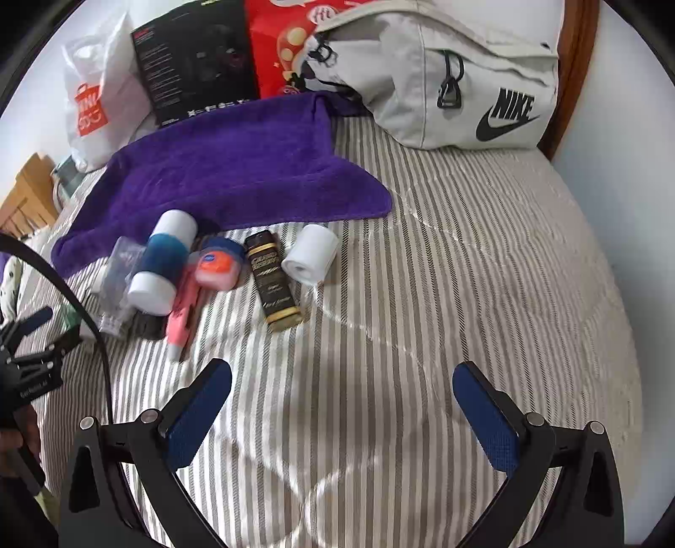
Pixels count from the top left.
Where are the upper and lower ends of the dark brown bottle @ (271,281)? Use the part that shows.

(257,232) and (285,328)

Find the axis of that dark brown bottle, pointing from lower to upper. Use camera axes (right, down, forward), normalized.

x=-0.37, y=-0.80, z=0.48

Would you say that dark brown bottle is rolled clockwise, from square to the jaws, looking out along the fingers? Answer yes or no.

No.

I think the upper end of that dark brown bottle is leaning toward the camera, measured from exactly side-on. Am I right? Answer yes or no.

No.

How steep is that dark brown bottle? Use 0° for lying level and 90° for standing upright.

0 degrees.

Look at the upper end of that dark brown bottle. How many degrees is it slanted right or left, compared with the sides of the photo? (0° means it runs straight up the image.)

16 degrees left.

